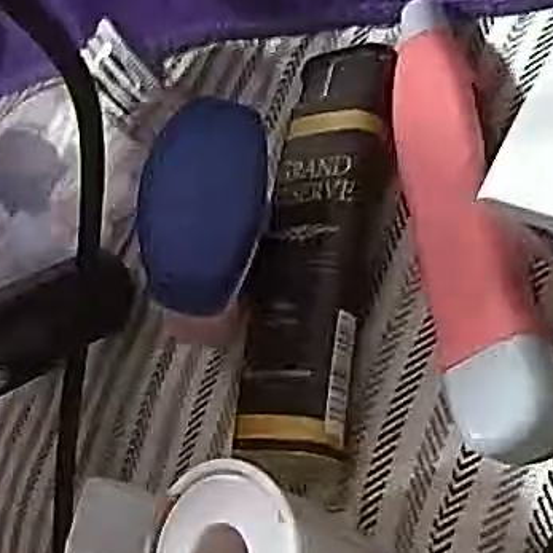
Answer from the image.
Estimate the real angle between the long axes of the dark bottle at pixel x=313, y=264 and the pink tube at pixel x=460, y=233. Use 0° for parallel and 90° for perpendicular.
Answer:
23°
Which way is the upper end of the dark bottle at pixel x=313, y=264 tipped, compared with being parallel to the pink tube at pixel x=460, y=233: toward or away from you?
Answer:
toward
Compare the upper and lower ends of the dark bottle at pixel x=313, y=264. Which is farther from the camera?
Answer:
upper
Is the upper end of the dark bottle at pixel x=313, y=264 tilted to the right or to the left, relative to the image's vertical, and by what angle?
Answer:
right by 10°
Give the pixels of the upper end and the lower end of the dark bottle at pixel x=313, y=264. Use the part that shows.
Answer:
x=365, y=39 and x=283, y=494
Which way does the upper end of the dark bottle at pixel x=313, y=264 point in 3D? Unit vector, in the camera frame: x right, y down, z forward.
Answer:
x=0.21, y=-0.92, z=0.32
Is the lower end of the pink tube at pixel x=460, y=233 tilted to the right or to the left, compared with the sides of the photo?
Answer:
right
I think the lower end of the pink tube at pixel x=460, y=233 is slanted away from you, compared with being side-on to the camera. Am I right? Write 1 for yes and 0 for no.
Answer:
0
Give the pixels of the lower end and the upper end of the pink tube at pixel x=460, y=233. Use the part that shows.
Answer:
x=527, y=460 and x=412, y=2
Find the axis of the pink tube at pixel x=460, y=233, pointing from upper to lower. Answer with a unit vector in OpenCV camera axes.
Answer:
x=0.10, y=0.82, z=-0.56
